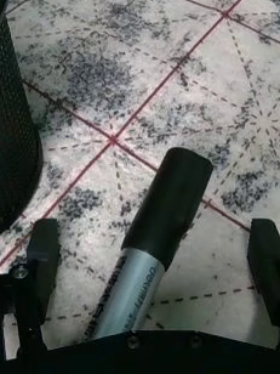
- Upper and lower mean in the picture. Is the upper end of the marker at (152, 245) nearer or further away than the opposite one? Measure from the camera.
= Further away
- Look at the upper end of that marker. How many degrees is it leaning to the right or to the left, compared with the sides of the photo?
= 25° right
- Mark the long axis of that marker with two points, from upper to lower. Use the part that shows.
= (194, 153) and (105, 348)
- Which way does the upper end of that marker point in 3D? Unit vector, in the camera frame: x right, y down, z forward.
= (0.43, -0.83, 0.36)
